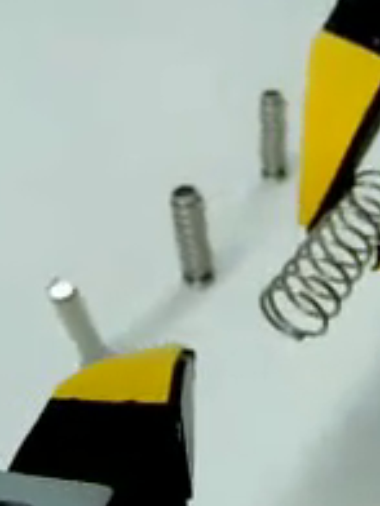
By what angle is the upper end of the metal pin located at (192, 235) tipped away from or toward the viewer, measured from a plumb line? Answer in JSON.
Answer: {"direction": "toward", "degrees": 1}
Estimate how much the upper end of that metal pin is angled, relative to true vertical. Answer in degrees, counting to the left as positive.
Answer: -1
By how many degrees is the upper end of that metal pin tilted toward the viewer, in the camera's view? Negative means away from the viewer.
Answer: 47
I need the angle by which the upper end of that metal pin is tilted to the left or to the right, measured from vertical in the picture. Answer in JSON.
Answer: {"direction": "left", "degrees": 9}
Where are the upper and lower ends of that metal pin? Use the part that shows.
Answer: (184, 186) and (200, 283)
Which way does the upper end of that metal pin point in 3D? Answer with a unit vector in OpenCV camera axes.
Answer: x=-0.11, y=-0.66, z=-0.74
